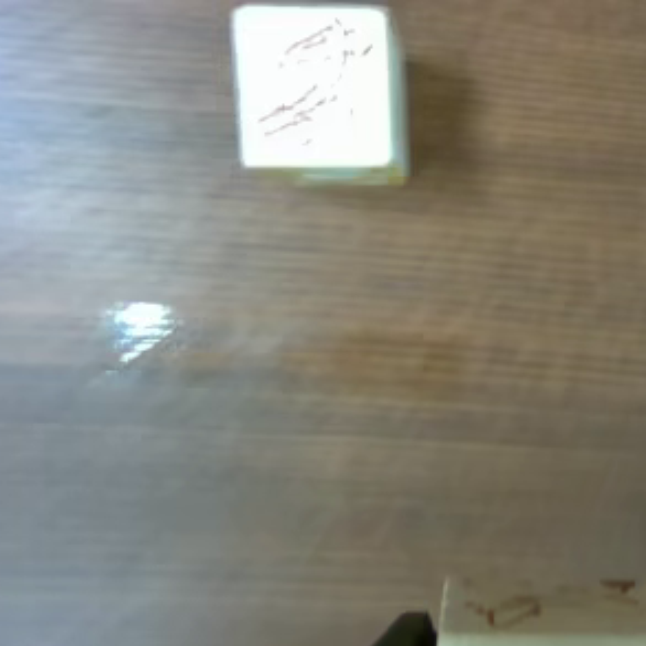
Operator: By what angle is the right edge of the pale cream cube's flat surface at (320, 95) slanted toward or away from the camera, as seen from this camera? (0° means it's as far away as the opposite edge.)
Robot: toward by 13°
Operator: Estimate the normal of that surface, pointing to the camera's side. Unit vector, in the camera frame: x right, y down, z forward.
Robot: (-0.24, 0.06, -0.97)
